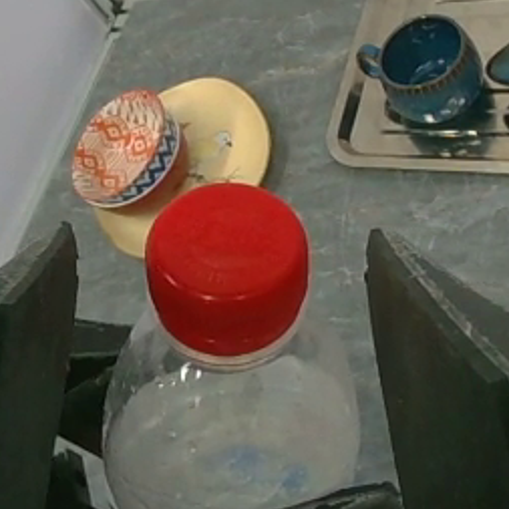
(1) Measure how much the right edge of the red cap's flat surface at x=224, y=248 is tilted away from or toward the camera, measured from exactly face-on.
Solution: Toward by 7°.
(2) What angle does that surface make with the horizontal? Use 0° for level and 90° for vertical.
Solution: 23°.
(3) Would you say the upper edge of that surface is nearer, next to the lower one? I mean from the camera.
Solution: No.
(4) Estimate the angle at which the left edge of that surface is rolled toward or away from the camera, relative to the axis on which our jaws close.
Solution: Away by 5°.
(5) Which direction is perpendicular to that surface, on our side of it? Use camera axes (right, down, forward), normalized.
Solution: [-0.07, -0.57, -0.82]
